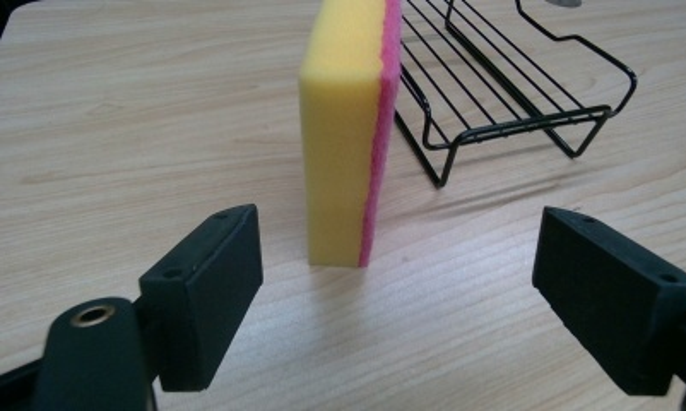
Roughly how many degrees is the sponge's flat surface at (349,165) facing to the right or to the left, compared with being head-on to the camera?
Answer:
Left by 8°.
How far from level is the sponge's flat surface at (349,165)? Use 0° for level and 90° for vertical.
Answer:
89°.
